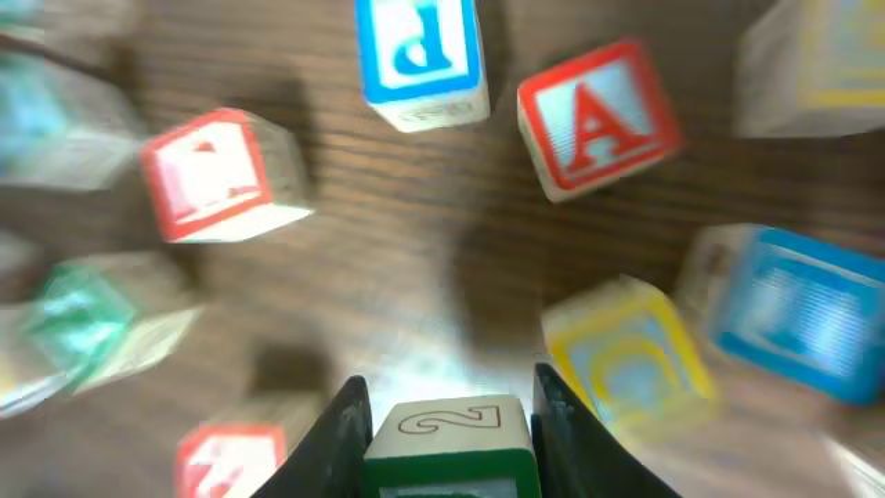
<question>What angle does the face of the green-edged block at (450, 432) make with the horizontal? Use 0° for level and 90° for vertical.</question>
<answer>89 deg</answer>
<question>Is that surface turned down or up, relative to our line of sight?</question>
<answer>up</answer>
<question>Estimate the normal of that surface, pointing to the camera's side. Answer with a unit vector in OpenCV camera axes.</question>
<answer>[-0.07, -1.00, 0.01]</answer>
